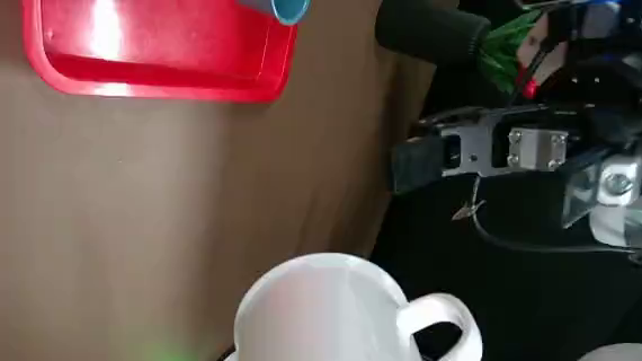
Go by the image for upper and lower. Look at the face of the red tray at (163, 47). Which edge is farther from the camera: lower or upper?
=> Lower.
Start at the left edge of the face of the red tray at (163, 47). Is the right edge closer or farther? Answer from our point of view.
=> Farther.
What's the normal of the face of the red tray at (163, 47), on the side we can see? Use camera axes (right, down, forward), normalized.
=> [0.81, 0.37, -0.45]
